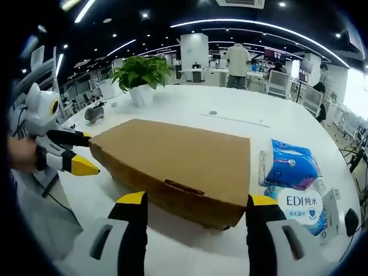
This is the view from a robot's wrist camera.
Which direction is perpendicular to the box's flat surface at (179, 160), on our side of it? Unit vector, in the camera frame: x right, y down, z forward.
[-0.03, -0.89, -0.45]
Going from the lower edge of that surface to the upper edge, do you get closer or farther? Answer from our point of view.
farther
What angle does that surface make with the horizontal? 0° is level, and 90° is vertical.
9 degrees
